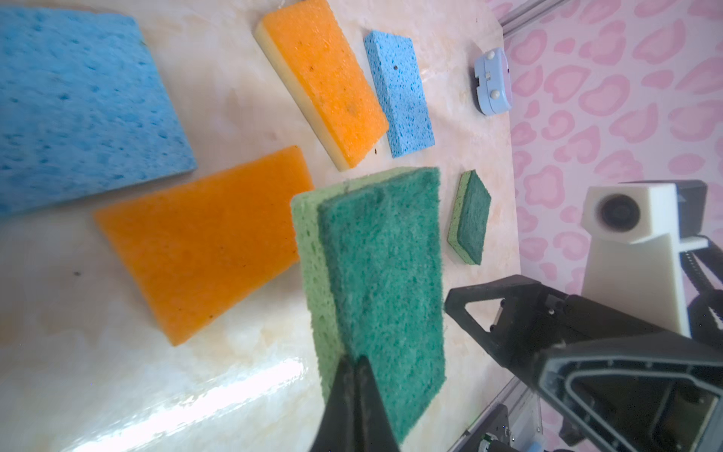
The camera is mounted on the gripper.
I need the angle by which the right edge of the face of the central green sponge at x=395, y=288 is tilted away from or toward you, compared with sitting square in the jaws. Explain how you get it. Normal (right, down, forward): [0.74, 0.09, -0.67]
Line between the fingertips: [1.00, 0.00, 0.05]
Result: Away by 45 degrees
